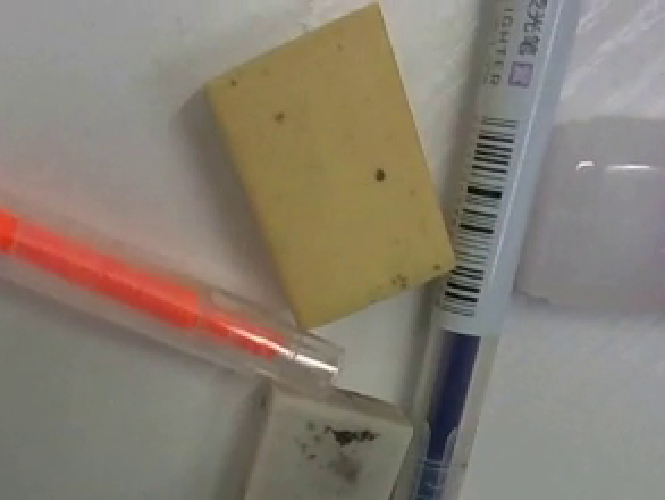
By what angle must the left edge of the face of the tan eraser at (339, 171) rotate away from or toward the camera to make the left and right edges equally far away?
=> Turn it 6° away from the camera.
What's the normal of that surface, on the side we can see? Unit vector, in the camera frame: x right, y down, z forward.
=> [0.10, 0.19, -0.98]
